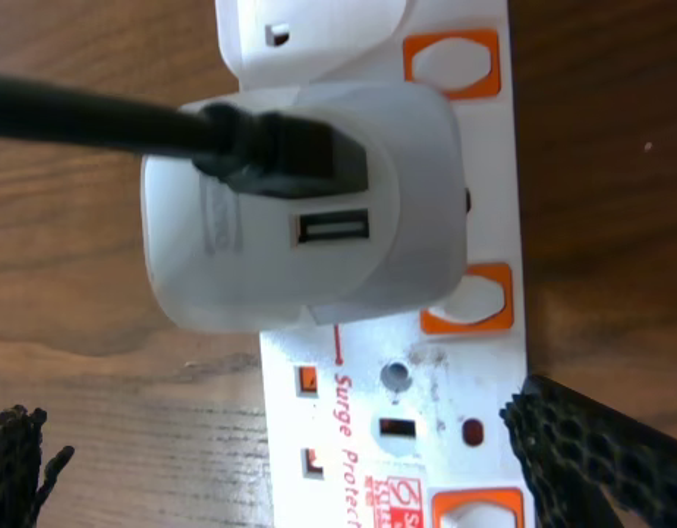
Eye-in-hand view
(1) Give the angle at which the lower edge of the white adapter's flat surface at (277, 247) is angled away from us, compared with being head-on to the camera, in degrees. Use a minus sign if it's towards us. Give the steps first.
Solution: Normal (right, down, forward): x=-0.21, y=0.10, z=-0.97
Result: 4
